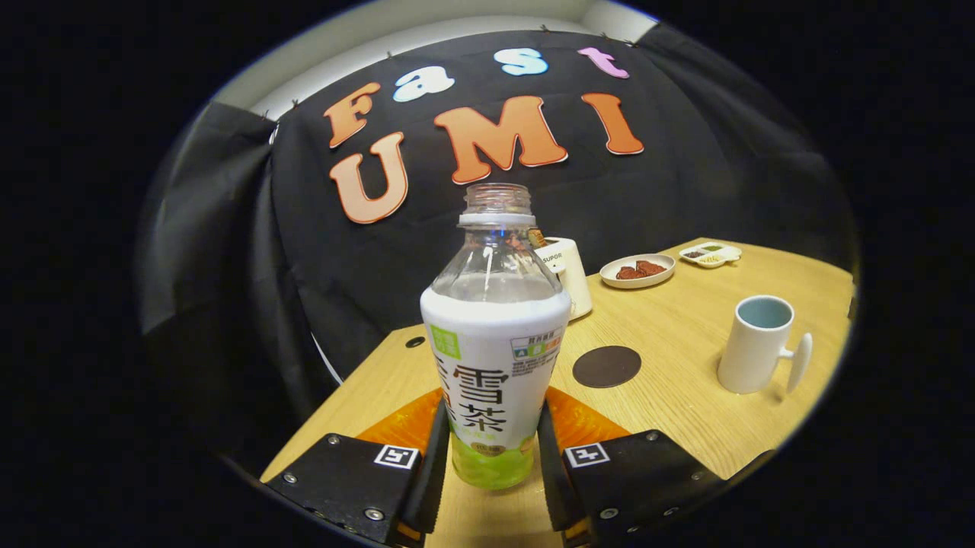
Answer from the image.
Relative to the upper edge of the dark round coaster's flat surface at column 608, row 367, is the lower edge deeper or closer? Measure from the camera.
Closer
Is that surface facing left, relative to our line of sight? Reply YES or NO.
YES
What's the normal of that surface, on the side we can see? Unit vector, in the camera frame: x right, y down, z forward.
(-0.35, -0.91, -0.21)
